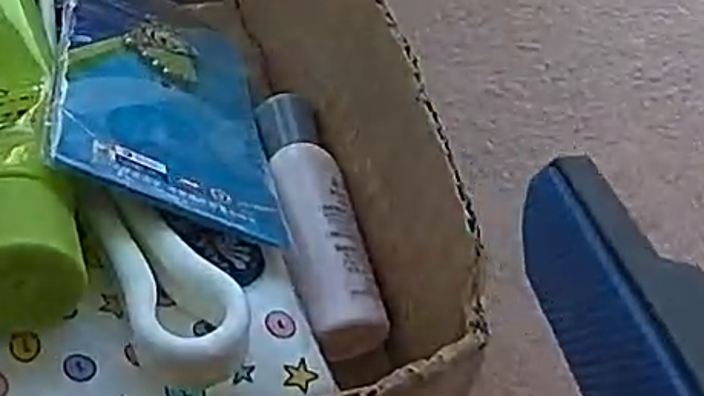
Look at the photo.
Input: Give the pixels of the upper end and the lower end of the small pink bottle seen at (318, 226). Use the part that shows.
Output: (275, 95) and (361, 356)
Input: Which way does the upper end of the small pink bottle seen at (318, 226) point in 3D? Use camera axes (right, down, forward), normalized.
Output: [-0.27, -0.73, 0.63]
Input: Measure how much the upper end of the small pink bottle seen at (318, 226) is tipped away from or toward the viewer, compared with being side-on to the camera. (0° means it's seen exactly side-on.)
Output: away by 39°
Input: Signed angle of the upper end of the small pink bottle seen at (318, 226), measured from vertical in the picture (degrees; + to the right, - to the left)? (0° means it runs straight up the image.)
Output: -18
